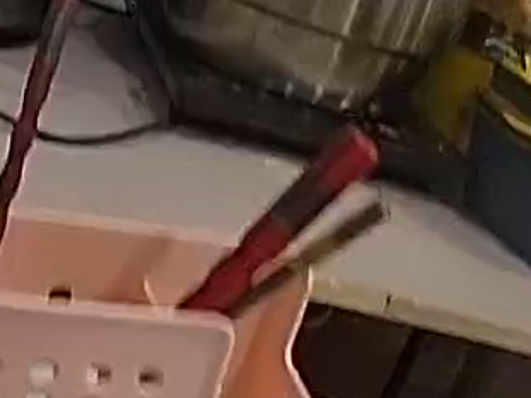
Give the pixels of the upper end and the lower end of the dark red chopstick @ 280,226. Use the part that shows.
367,135 and 192,318

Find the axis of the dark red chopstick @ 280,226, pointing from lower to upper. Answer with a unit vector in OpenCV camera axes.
[0.66, -0.71, -0.24]

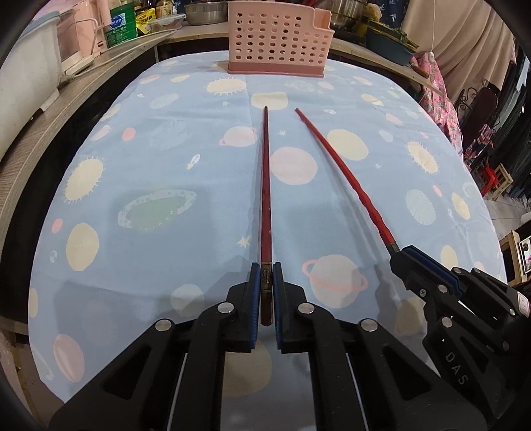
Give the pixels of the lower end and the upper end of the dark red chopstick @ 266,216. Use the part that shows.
266,325 and 265,106

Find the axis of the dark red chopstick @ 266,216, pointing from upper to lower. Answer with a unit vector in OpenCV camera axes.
[0.00, 0.84, -0.55]

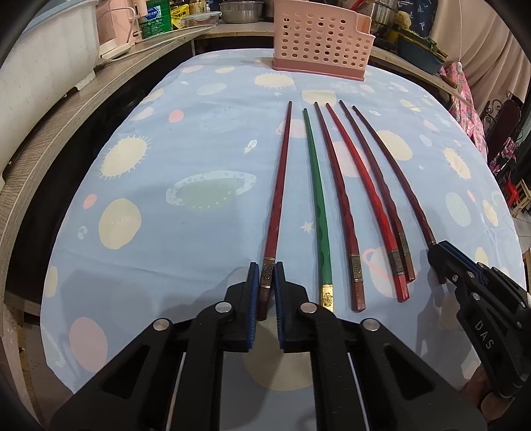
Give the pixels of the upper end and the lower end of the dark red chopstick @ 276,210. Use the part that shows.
290,101 and 259,320

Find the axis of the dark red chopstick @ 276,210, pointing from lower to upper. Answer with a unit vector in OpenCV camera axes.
[0.14, -0.86, 0.49]

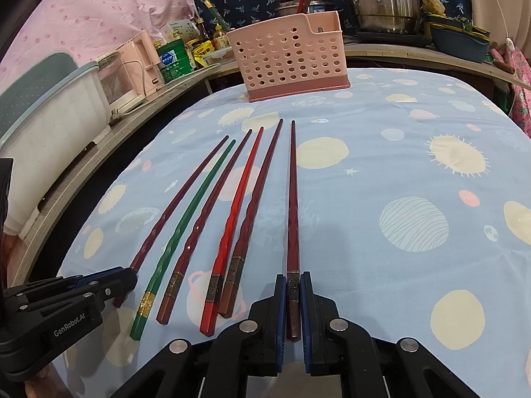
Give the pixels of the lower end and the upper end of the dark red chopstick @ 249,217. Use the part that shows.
223,317 and 282,119

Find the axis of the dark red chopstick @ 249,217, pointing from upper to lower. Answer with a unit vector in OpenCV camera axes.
[-0.19, 0.70, -0.69]

